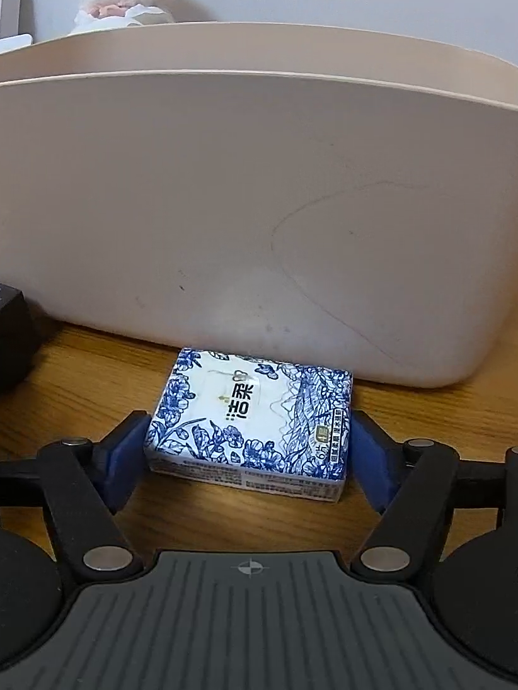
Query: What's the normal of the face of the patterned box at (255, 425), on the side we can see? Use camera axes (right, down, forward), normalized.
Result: [0.00, -0.64, -0.76]
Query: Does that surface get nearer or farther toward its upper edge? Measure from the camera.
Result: farther
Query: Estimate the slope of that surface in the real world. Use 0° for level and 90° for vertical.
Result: 7 degrees
